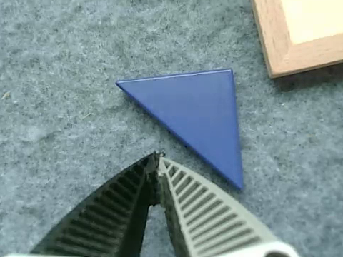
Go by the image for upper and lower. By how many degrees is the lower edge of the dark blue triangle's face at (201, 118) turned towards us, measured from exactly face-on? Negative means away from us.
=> 4
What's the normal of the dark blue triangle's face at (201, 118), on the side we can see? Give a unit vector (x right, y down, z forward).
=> [-0.15, -0.04, -0.99]
